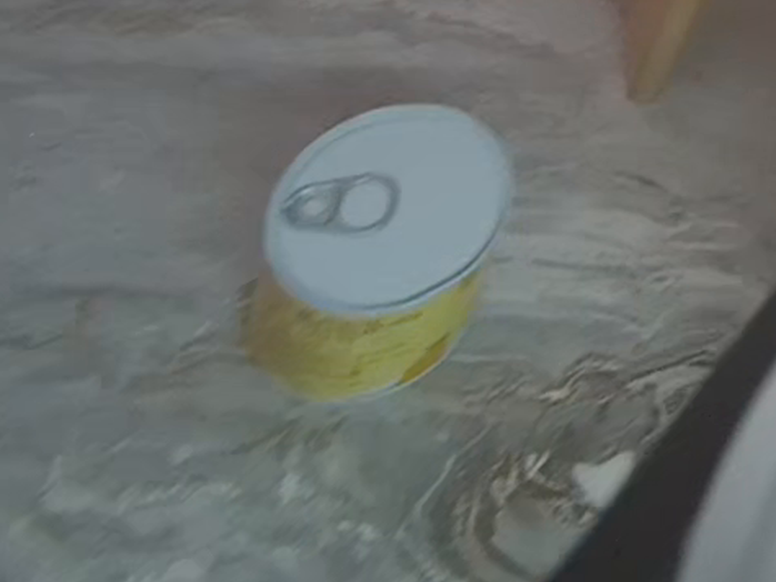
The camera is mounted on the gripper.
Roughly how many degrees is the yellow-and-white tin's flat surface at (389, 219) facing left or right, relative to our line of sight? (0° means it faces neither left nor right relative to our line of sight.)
right by 3 deg
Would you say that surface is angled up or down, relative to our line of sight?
up
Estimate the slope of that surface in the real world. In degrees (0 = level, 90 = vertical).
2 deg
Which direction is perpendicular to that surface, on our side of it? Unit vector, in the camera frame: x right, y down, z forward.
x=0.04, y=-0.42, z=-0.90
